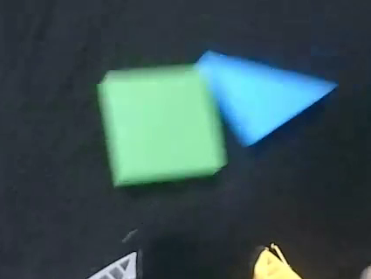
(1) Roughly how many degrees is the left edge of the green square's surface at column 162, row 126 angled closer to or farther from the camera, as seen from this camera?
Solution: 7° closer
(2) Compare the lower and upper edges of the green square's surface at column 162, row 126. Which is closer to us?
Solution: lower
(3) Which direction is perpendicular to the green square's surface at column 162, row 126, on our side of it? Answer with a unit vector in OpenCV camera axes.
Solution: x=0.18, y=-0.20, z=-0.96
